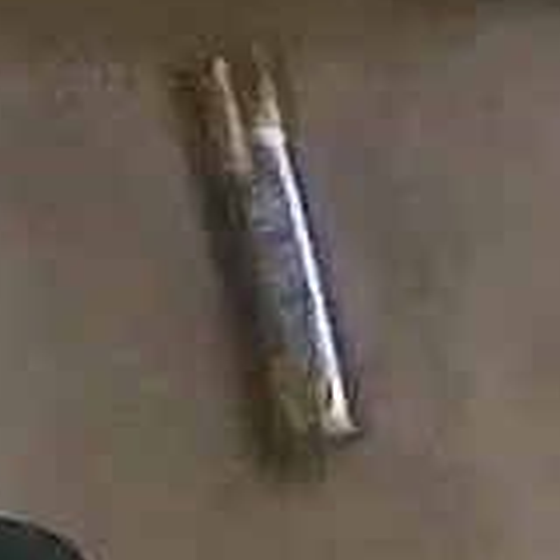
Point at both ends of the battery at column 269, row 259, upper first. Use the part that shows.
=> column 217, row 54 and column 316, row 466
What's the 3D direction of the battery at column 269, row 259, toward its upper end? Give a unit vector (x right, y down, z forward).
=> x=-0.26, y=-0.97, z=0.02
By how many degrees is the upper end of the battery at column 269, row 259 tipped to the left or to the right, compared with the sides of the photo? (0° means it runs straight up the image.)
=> 14 degrees to the left
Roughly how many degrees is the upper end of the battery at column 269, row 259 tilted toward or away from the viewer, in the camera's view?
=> 2 degrees away from the viewer
